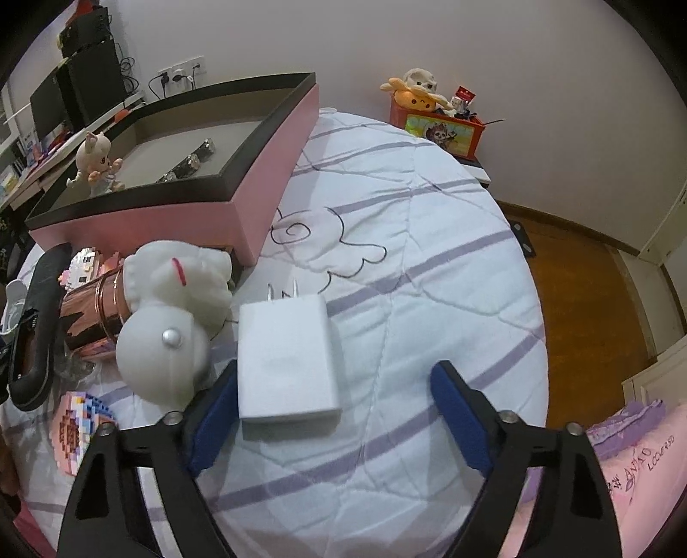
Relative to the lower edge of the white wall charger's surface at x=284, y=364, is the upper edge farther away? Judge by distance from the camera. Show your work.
Normal (right, down, forward): [0.01, -0.59, -0.81]
Result: Yes.

